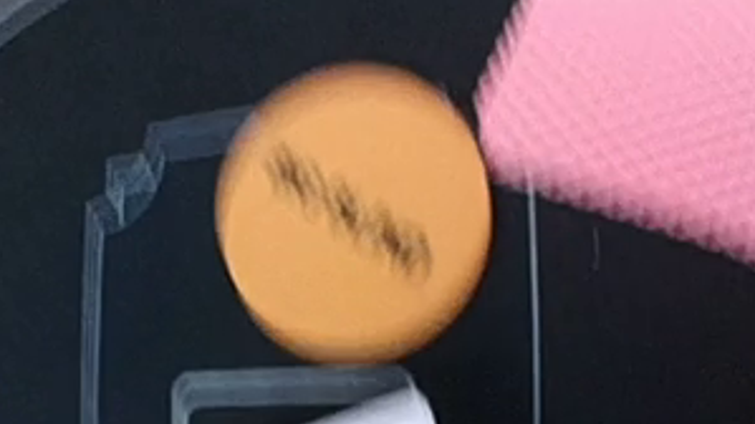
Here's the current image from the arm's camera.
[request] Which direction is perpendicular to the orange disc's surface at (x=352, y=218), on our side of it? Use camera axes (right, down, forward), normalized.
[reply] x=-0.29, y=-0.25, z=-0.92
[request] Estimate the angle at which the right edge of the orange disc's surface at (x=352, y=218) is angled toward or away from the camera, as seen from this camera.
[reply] Toward by 19°.
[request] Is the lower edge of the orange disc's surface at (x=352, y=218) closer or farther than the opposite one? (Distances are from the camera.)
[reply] Closer.
